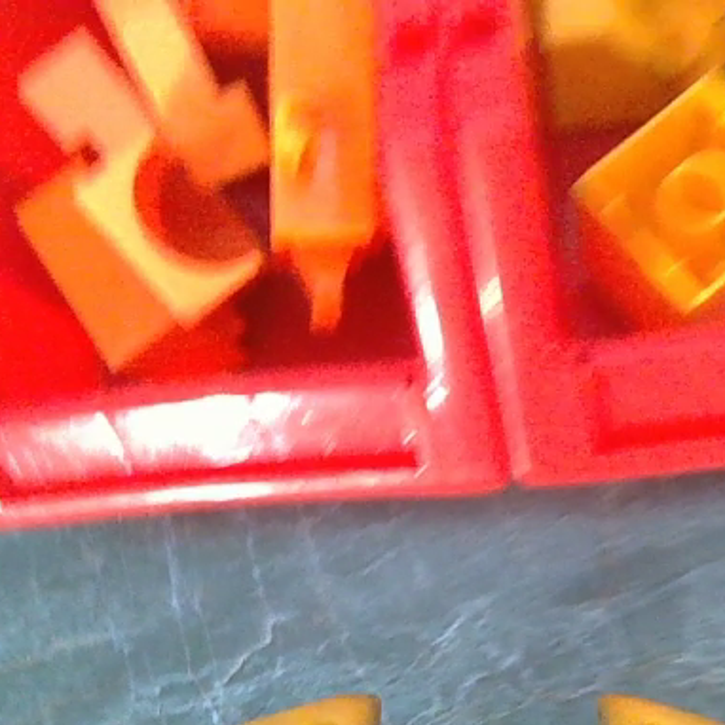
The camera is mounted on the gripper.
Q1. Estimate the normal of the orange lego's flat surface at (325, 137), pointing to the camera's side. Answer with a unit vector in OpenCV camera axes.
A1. x=0.06, y=-0.07, z=-1.00

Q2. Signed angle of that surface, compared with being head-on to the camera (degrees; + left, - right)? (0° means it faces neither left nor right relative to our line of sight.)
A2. -1

